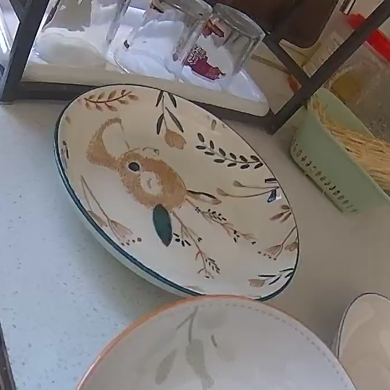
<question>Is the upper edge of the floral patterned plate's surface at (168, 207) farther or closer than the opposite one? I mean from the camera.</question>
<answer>Farther</answer>
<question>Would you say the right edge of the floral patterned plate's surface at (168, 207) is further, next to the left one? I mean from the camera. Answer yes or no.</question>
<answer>Yes</answer>
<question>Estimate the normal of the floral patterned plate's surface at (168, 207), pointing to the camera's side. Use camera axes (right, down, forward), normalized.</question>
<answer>[0.54, -0.59, -0.61]</answer>
